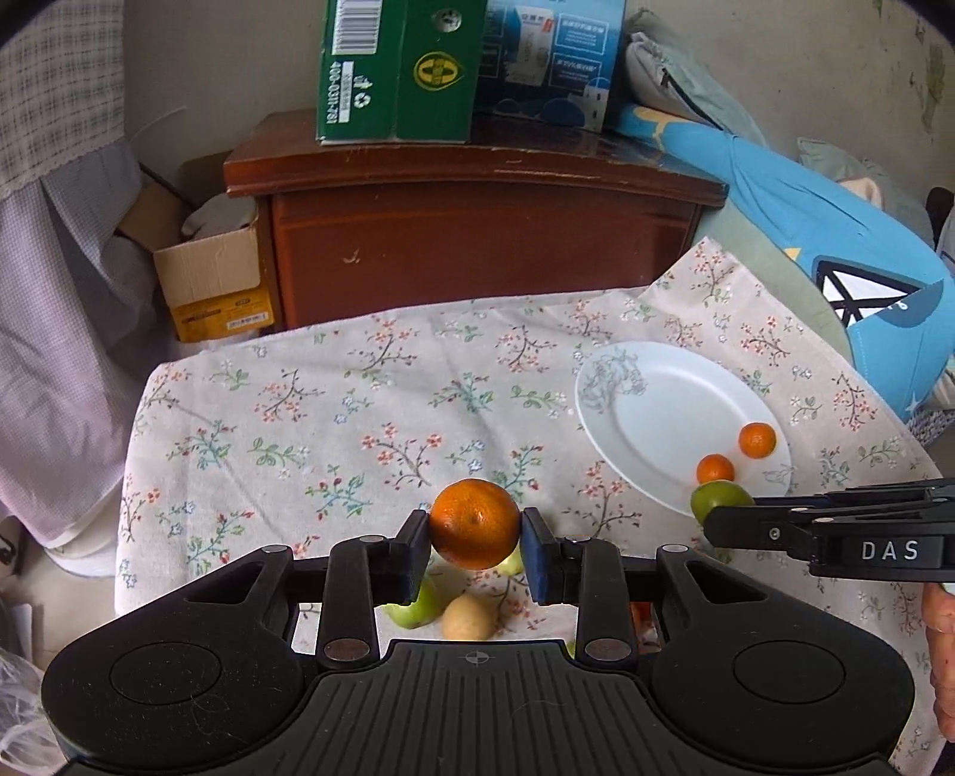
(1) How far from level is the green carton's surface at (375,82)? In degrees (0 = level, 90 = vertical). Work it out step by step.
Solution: Normal (right, down, forward): x=0.24, y=0.65, z=-0.72
Up: x=0.11, y=-0.71, z=-0.70
Result: 86 deg
